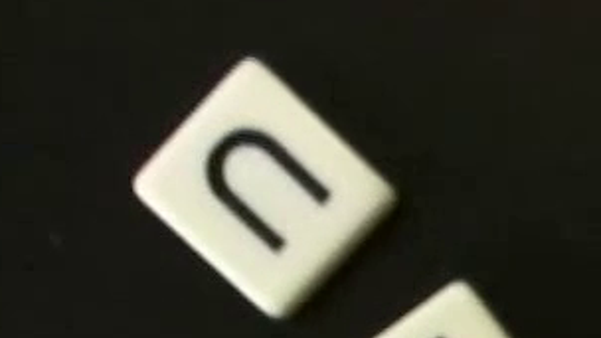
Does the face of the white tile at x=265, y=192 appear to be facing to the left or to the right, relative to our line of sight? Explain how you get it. Normal (right, down, forward): x=-0.30, y=-0.14, z=-0.94
Result: to the left
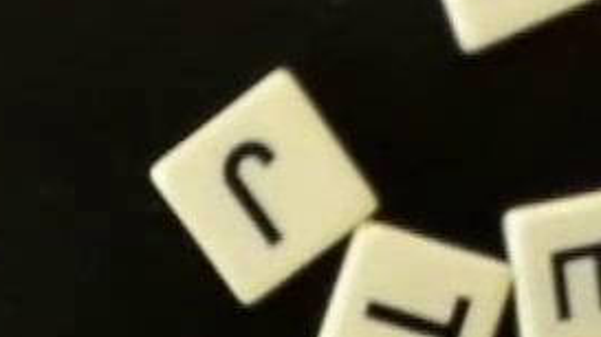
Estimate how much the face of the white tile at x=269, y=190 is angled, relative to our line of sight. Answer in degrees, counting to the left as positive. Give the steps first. Normal (right, down, forward): x=0.07, y=0.03, z=-1.00
Result: -3
